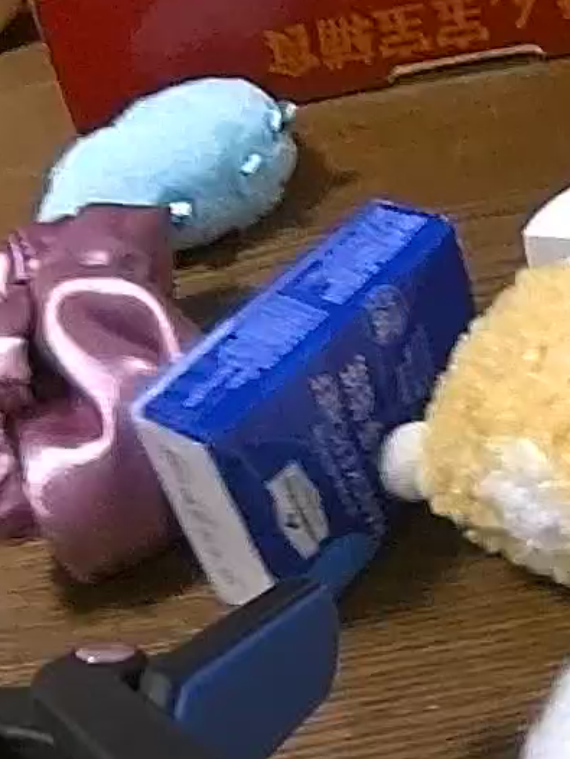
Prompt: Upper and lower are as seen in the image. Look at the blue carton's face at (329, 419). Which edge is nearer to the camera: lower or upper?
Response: upper

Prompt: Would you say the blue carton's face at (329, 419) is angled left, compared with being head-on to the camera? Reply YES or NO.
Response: NO

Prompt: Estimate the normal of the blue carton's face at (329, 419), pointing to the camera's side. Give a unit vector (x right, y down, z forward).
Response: (0.69, 0.21, -0.69)

